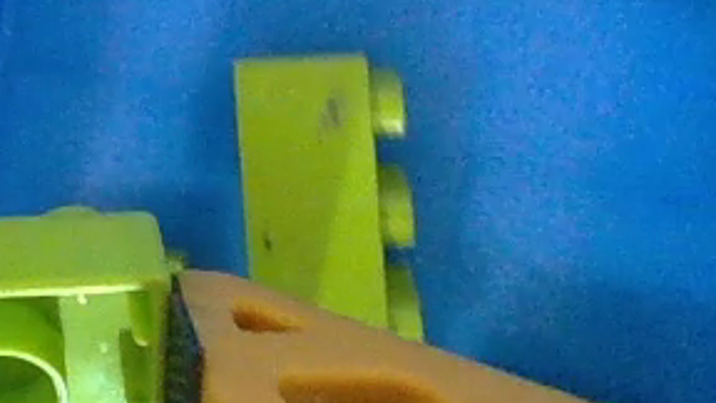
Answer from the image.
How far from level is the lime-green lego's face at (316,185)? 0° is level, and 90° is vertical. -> 2 degrees.
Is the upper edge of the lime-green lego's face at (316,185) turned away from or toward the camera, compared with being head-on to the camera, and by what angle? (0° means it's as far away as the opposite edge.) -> Toward the camera by 7 degrees.
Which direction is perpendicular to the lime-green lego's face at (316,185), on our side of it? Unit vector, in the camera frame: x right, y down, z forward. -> x=0.02, y=0.13, z=-0.99
